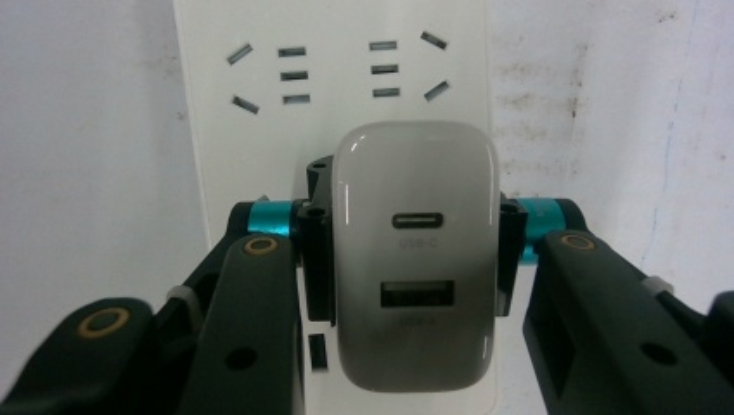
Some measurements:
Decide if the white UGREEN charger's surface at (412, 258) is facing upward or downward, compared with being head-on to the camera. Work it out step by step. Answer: Normal (right, down, forward): (-0.02, 0.10, -0.99)
Result: Downward
